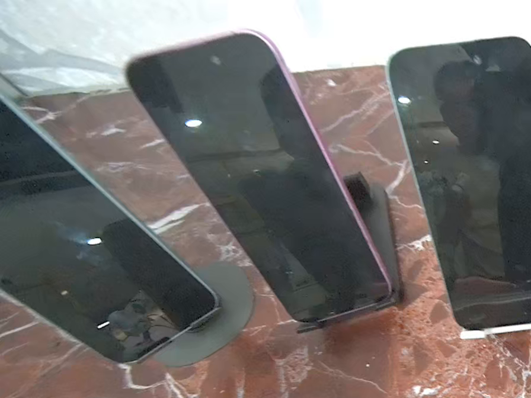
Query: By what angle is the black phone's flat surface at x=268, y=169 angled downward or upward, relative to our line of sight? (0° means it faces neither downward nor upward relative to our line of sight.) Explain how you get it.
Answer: Normal (right, down, forward): (-0.29, 0.35, -0.89)
Result: 18 degrees down
